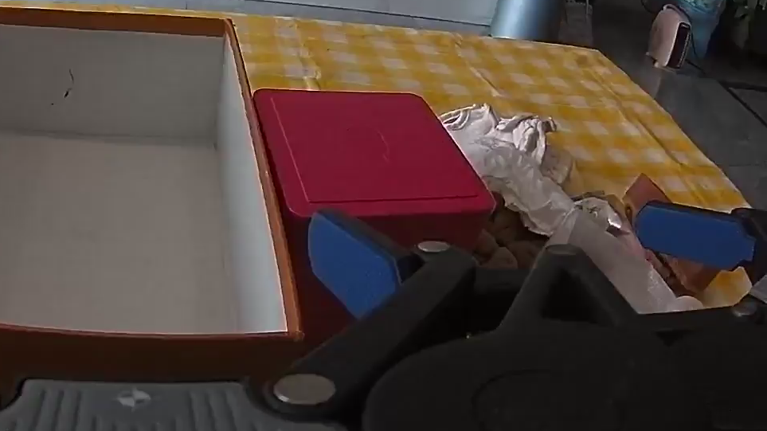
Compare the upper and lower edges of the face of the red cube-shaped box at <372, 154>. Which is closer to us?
Lower
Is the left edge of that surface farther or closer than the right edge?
Closer
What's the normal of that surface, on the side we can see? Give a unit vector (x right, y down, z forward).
x=0.28, y=-0.74, z=-0.61
